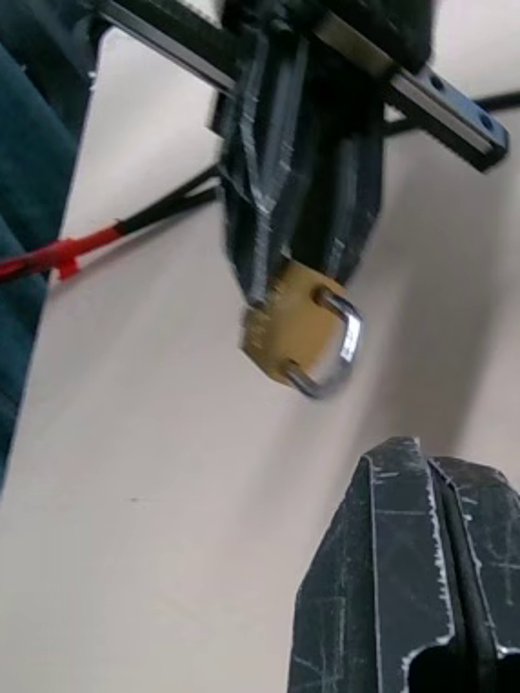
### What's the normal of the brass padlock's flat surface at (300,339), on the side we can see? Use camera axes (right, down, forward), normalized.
x=0.01, y=-0.24, z=-0.97

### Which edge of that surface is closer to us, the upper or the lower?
The lower edge

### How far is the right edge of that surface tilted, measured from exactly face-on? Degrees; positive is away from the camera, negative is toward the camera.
4

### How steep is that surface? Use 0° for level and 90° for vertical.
44°

